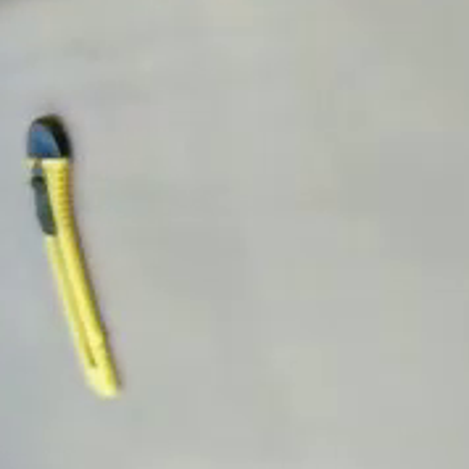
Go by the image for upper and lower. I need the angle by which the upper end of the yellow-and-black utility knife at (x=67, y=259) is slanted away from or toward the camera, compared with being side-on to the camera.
toward by 18 degrees
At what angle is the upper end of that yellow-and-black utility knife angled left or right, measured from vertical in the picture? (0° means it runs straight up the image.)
left by 13 degrees
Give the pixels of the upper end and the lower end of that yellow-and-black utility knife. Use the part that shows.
(x=39, y=118) and (x=106, y=399)
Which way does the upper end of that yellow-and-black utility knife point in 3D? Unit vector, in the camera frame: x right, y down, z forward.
[-0.18, -0.93, -0.32]
